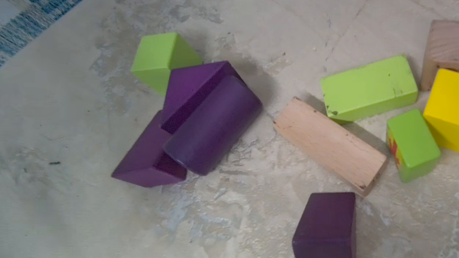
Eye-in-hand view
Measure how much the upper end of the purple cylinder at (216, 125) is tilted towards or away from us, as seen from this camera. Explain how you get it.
Ends: upper (246, 85); lower (184, 167)
Axis, lower to upper (right, down, forward): [0.60, -0.80, 0.00]
Result: 1 deg towards

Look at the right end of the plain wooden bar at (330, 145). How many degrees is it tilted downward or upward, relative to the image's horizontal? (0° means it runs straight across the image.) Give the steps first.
Ends: right (377, 178); left (281, 110)
Result: 35 deg down

